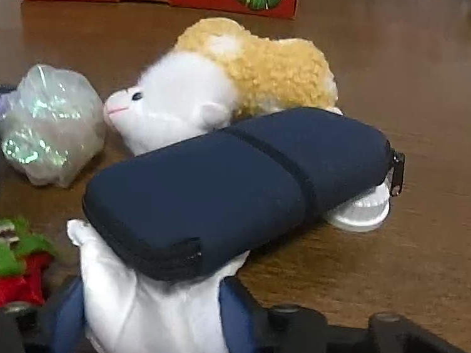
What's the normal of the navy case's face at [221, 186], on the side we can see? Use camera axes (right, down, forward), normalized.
[0.09, -0.79, -0.61]
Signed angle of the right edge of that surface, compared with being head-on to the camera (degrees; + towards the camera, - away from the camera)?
-7
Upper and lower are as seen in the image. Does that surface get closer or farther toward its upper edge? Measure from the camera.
farther
